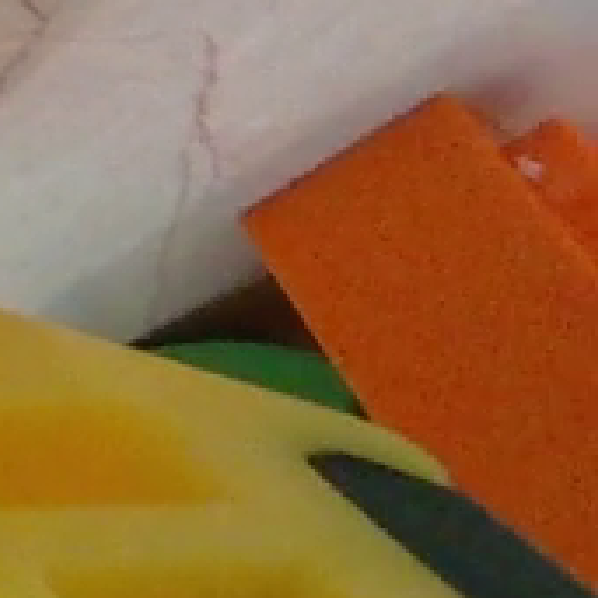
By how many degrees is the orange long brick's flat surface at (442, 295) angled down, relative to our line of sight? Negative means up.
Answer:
-8
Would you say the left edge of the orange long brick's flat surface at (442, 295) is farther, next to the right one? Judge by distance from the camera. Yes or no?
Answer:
Yes.
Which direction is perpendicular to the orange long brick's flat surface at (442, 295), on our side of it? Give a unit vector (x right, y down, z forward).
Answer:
[-0.38, -0.13, -0.92]
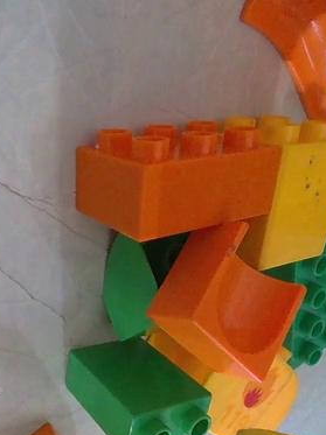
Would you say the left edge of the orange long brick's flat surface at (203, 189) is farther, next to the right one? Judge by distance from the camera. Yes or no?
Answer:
No.
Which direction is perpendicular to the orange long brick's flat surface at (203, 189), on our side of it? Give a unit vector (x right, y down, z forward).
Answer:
[0.64, 0.25, -0.73]
